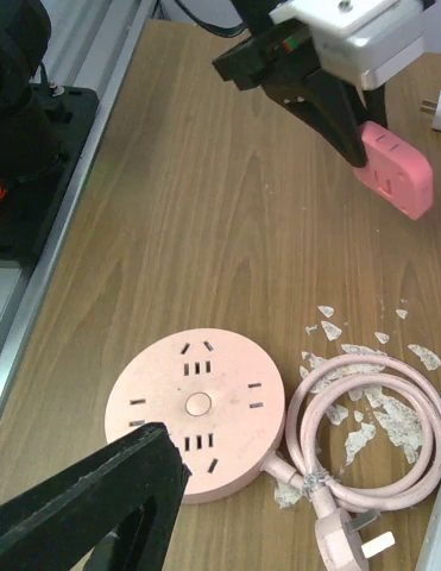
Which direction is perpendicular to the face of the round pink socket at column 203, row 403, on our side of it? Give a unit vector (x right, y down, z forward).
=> (-0.11, -0.54, -0.84)
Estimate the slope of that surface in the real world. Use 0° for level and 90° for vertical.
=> 1°
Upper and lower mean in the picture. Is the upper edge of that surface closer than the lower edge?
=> No
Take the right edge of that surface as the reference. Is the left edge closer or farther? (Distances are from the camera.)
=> Farther
